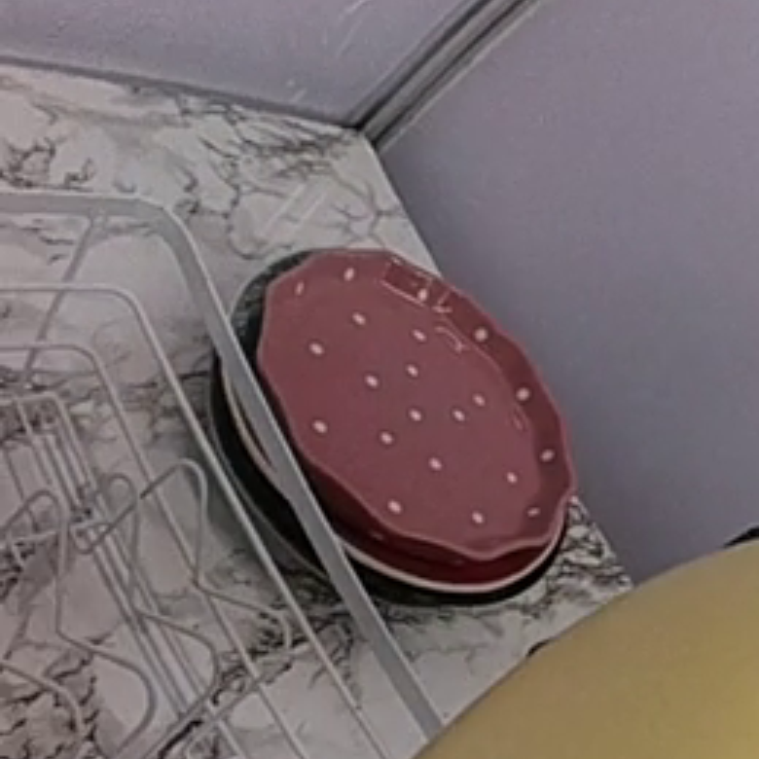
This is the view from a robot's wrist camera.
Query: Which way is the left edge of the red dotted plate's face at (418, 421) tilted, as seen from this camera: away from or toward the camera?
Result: toward
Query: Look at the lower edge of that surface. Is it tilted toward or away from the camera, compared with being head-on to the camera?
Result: toward
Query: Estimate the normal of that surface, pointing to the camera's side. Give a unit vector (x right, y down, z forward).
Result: x=0.52, y=-0.61, z=-0.60
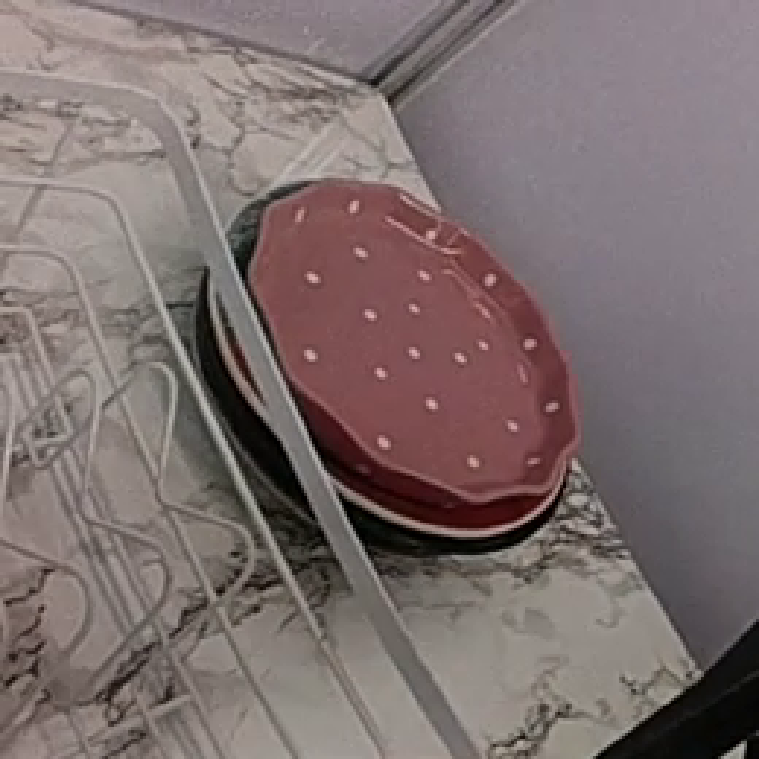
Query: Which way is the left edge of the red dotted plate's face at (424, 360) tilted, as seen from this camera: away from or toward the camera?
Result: toward
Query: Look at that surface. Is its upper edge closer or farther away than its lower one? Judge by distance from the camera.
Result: farther away
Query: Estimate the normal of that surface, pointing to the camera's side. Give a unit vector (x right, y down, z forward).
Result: x=0.54, y=-0.59, z=-0.60
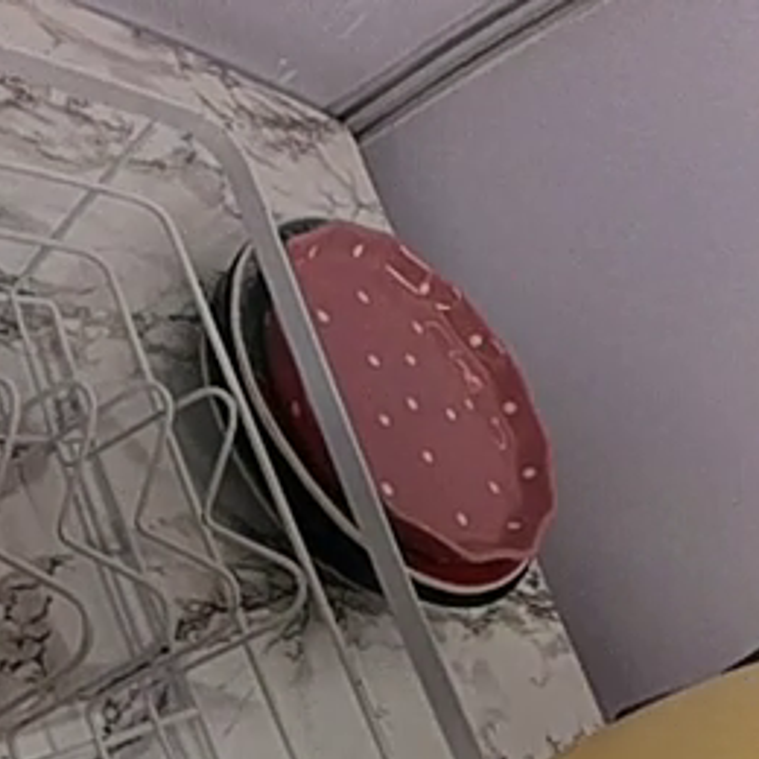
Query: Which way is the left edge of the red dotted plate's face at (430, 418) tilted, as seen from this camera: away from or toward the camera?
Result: toward
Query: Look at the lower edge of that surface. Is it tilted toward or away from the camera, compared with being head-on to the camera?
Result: toward
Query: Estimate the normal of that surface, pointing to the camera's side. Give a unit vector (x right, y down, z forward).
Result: x=0.69, y=-0.51, z=-0.51
